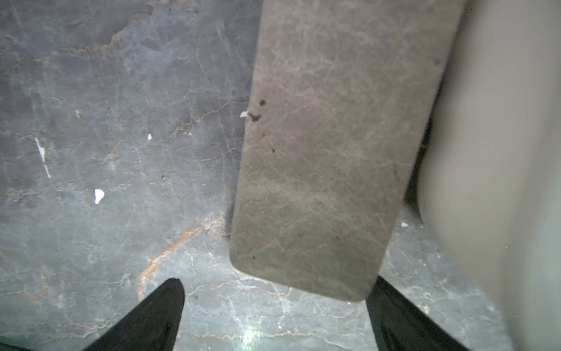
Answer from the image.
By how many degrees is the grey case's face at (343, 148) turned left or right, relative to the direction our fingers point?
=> Left by 9°
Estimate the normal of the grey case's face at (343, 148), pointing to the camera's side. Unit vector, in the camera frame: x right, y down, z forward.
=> (-0.12, 0.19, -0.97)
